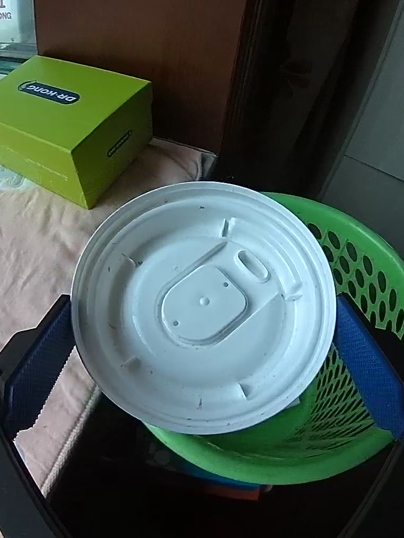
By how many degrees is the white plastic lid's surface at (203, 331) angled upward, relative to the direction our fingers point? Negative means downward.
45

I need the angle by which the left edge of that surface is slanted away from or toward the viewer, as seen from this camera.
Away from the viewer by 3°

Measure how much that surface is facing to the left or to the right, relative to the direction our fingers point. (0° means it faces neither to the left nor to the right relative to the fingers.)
To the left by 5°

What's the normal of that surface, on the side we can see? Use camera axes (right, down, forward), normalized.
x=-0.05, y=-0.32, z=-0.95

